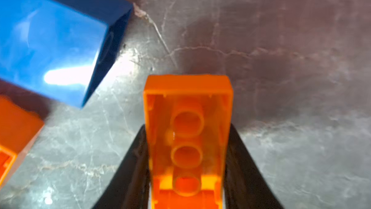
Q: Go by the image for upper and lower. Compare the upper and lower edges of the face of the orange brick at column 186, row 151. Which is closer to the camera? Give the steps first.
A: Normal (right, down, forward): x=-0.02, y=0.56, z=-0.83
Result: The upper edge
